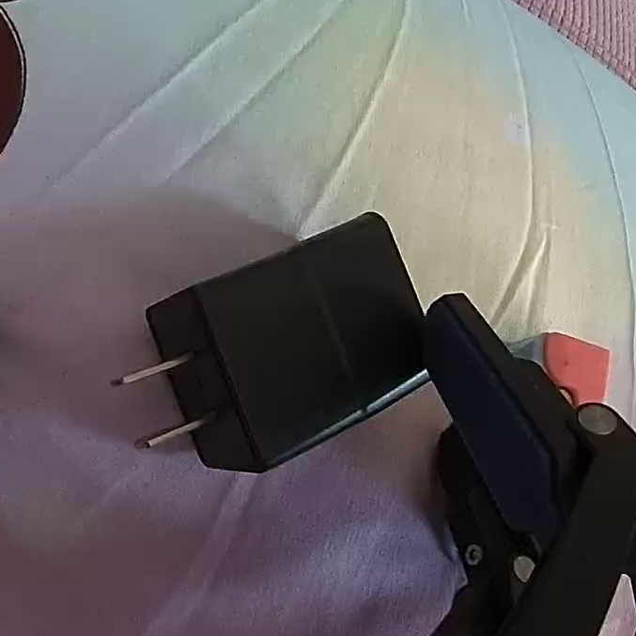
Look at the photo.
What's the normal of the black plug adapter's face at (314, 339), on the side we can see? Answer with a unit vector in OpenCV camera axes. x=0.40, y=-0.18, z=-0.90
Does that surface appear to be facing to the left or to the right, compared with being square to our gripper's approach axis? right
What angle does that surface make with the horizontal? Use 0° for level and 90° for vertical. 3°
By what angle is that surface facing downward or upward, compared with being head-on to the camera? up by 9°
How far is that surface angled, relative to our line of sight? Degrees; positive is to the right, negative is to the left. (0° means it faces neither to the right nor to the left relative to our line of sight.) 24
